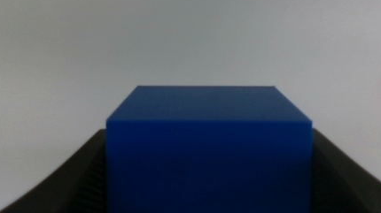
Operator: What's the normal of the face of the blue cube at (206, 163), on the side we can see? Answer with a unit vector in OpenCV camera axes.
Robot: x=0.04, y=0.21, z=-0.98
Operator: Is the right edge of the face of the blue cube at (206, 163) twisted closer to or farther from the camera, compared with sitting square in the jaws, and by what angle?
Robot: 3 degrees farther
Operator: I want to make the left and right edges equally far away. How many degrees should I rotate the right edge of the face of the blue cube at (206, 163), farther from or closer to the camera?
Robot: turn it 5 degrees closer to the camera
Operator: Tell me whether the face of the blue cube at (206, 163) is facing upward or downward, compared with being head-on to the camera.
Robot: down
